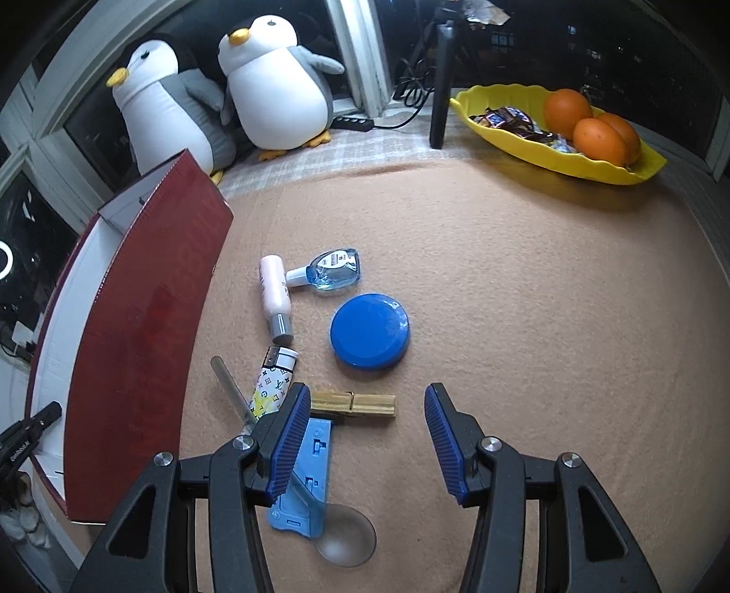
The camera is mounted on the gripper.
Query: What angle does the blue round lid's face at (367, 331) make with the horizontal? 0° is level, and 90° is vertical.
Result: 3°
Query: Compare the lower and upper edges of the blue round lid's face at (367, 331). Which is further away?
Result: upper
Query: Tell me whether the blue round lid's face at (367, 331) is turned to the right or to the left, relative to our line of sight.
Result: left
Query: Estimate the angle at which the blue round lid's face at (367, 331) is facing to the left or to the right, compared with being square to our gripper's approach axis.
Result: 13° left
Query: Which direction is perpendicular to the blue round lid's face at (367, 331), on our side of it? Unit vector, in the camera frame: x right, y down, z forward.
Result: (-0.18, -0.47, -0.86)
